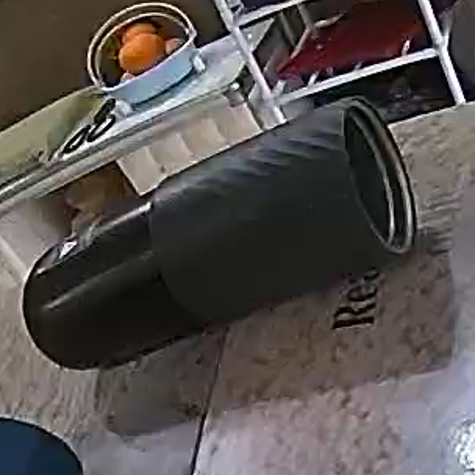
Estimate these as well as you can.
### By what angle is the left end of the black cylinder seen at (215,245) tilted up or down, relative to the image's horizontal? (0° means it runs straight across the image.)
Down by 25°

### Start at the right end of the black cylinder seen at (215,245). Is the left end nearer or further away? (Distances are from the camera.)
Further away

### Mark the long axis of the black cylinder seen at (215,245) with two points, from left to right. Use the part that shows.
(33,340) and (405,167)

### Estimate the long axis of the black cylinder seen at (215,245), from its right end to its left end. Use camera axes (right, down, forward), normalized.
x=-0.82, y=0.36, z=0.45

